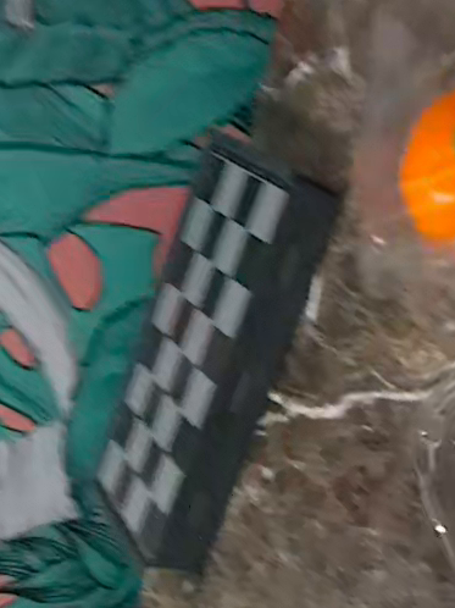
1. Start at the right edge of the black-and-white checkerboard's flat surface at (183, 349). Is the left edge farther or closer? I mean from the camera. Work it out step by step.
Normal (right, down, forward): (-0.85, -0.29, -0.44)
Result: Farther.
